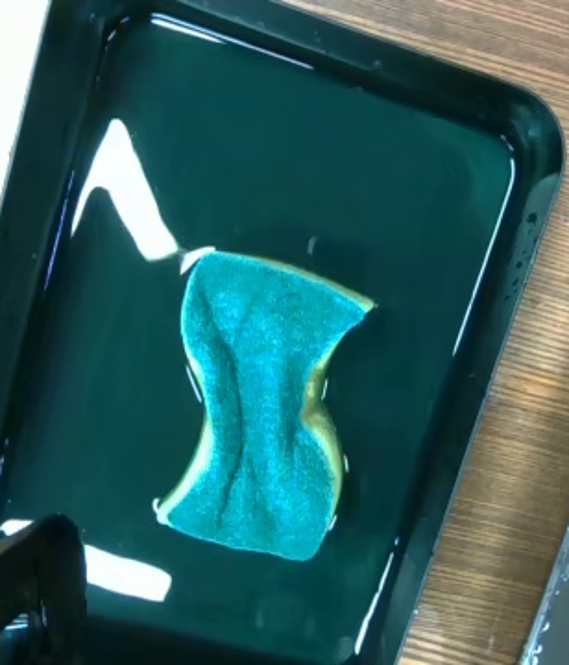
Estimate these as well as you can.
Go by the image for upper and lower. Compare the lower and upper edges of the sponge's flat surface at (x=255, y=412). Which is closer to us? The upper edge
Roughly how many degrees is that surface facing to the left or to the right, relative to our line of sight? 8 degrees to the left
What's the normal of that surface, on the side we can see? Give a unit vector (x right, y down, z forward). (-0.09, 0.13, -0.99)
